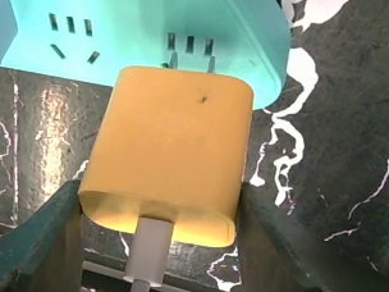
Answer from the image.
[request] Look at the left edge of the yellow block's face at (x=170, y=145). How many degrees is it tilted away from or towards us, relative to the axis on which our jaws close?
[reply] 3° away
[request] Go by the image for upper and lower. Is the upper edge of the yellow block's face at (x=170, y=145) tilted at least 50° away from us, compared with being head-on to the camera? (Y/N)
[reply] N
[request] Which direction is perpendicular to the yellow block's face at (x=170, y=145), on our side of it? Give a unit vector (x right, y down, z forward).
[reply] (-0.02, -0.45, -0.90)
